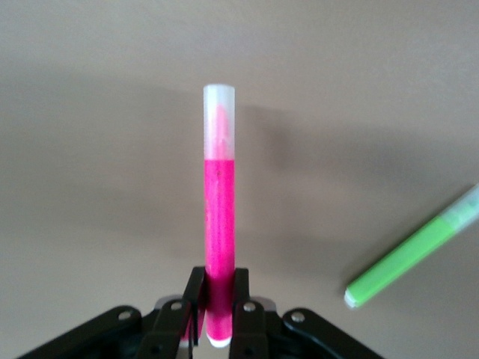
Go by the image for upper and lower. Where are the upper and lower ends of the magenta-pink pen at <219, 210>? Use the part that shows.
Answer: <219, 84> and <219, 347>
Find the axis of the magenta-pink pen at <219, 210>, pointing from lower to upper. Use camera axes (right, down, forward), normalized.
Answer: x=0.00, y=-1.00, z=-0.02
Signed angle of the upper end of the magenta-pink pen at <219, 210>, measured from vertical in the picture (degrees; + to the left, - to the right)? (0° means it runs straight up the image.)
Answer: 0
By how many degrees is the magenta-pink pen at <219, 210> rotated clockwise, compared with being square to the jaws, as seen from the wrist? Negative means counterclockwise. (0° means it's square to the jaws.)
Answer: 1
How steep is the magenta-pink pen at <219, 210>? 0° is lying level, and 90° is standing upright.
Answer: 19 degrees
